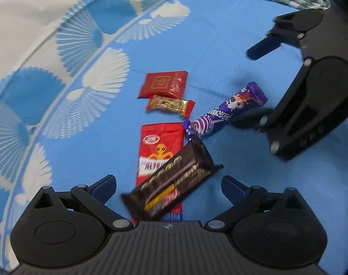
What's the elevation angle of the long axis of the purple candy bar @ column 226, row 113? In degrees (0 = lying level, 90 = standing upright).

13°.

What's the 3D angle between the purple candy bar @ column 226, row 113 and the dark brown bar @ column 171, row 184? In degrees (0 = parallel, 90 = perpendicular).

23°.

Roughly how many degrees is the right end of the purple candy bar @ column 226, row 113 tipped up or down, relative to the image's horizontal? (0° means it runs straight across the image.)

Up by 35°.

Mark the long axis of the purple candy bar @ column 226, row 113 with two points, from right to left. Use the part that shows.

column 261, row 88 and column 190, row 137

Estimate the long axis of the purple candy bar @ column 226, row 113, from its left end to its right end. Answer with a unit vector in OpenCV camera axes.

(0.80, -0.55, -0.22)

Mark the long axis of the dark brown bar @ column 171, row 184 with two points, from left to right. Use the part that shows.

column 131, row 216 and column 210, row 149

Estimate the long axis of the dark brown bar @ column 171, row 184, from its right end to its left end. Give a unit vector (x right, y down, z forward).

(-0.75, 0.63, -0.17)

